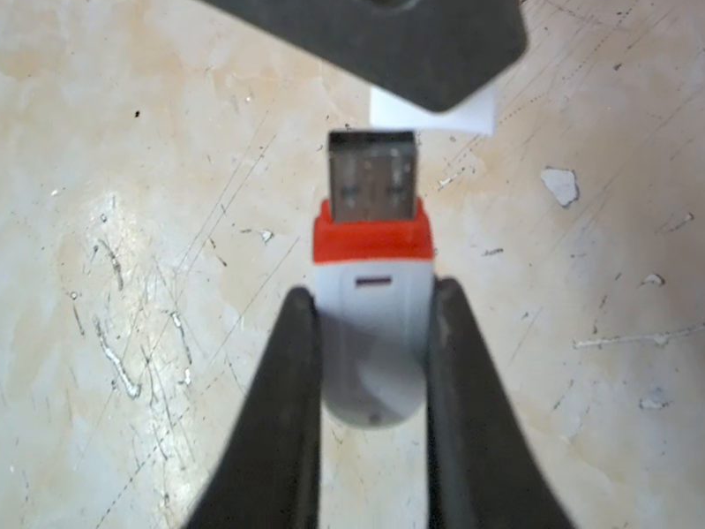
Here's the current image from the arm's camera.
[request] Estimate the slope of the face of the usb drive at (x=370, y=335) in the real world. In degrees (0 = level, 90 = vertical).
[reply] 36°
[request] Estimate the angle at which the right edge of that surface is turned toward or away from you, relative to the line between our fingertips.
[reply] 3° away
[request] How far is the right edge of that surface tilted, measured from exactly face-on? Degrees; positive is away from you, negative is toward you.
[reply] 4
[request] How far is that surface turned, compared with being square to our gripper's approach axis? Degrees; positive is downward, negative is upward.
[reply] -11
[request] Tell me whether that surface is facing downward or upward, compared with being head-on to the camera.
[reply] down
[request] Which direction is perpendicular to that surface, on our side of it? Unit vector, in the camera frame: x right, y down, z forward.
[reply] x=0.03, y=0.63, z=-0.77
